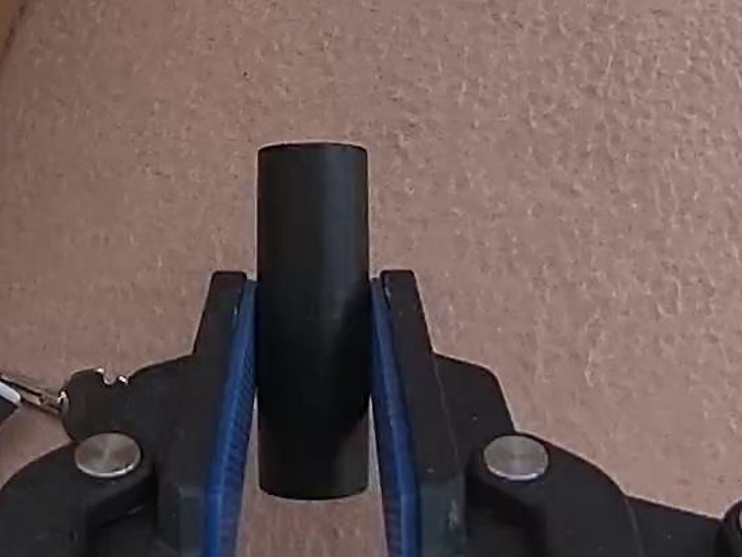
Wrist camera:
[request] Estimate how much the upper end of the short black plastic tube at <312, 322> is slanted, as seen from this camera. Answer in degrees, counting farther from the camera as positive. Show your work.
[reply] Ends: upper <311, 142>; lower <314, 500>
Axis, lower to upper (right, down, forward): (-0.01, -1.00, -0.09)
Result: -9
